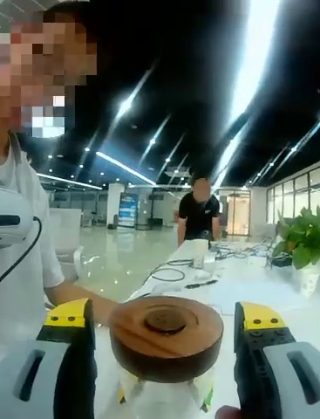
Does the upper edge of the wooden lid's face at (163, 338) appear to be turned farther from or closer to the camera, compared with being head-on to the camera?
Farther
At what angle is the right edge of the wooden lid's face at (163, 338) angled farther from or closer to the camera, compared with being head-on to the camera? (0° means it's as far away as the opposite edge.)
Closer by 1°
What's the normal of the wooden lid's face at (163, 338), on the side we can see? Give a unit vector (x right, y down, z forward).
x=0.00, y=-1.00, z=-0.09
